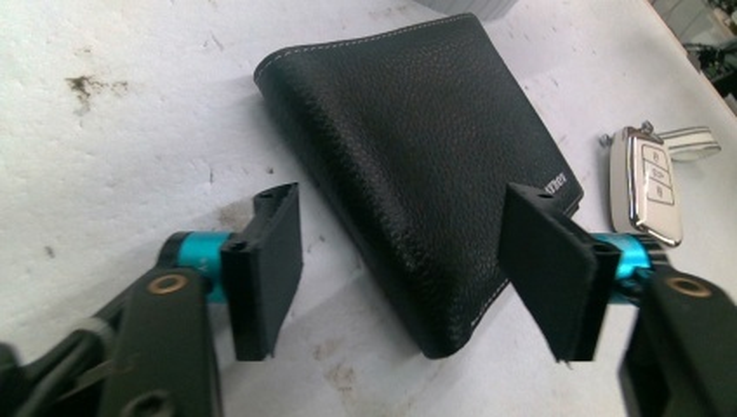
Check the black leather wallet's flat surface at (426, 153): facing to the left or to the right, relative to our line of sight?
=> To the right
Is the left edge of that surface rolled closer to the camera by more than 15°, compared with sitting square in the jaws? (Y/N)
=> Y
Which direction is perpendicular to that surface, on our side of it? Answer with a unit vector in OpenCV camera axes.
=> [0.48, -0.34, -0.81]
